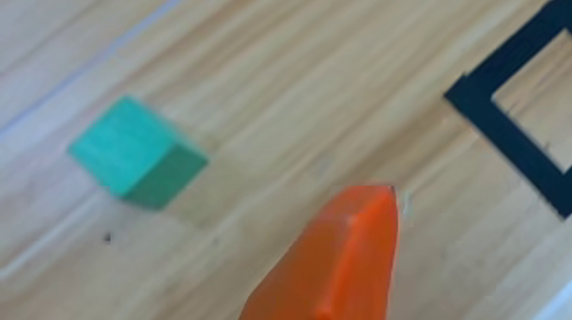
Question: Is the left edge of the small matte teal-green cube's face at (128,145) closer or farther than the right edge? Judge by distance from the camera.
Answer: Farther.

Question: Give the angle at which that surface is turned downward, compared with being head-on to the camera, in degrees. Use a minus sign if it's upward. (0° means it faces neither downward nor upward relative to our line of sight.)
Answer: -17

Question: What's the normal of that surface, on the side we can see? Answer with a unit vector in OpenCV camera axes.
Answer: x=-0.29, y=-0.24, z=-0.93

